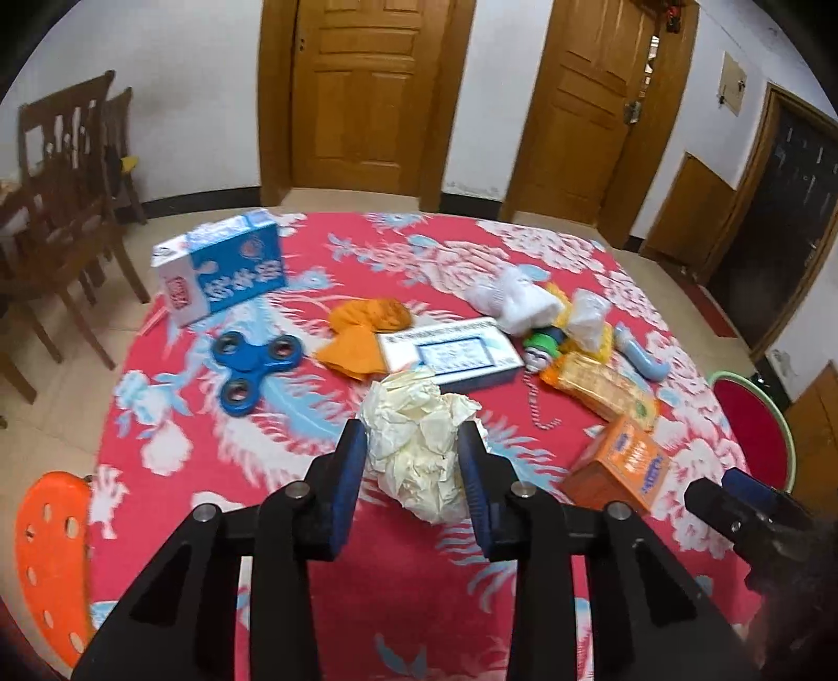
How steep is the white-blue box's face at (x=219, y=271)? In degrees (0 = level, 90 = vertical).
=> 88 degrees
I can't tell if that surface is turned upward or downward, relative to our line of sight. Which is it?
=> down
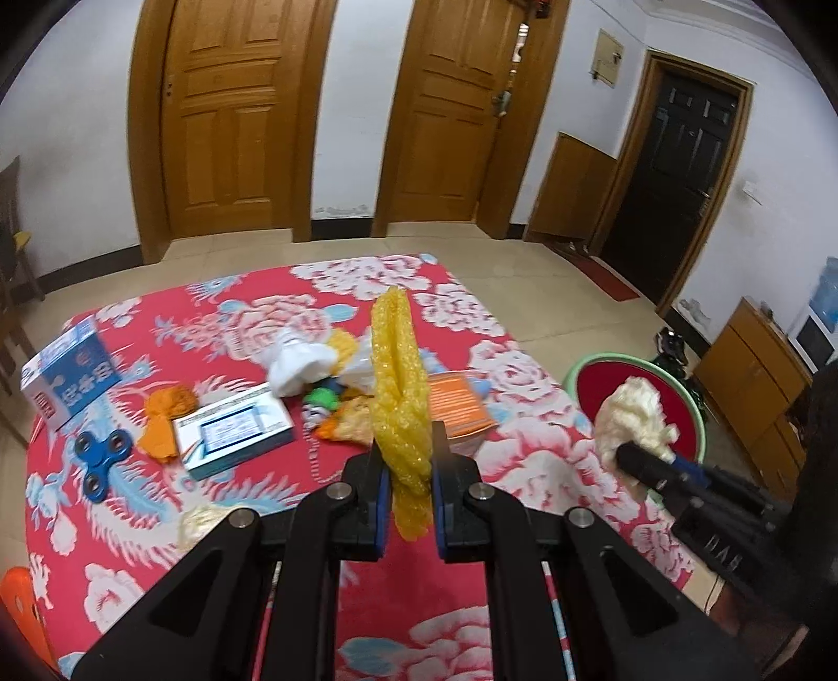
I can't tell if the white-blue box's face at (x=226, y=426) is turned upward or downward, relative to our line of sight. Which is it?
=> up
